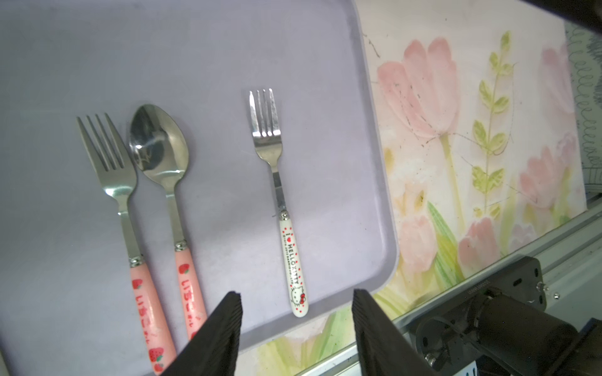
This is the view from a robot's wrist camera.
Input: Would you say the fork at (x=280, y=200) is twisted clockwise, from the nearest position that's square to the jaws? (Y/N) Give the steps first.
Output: Ends: upper (x=258, y=90); lower (x=303, y=316)
Axis, lower to upper (right, down, forward): x=-0.21, y=-0.98, z=0.00
Fingers: x=-0.01, y=-0.47, z=0.88
Result: N
